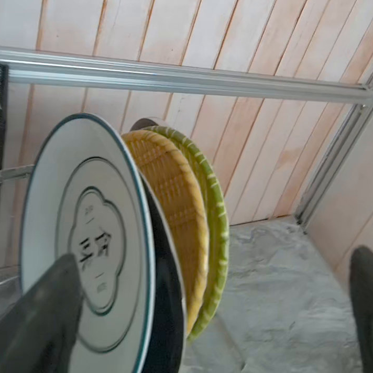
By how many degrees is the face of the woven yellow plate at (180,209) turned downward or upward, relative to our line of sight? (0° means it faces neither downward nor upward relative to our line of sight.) Downward by 4 degrees
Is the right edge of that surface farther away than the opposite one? No
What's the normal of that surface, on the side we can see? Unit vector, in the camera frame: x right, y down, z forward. x=-0.75, y=0.01, z=-0.67
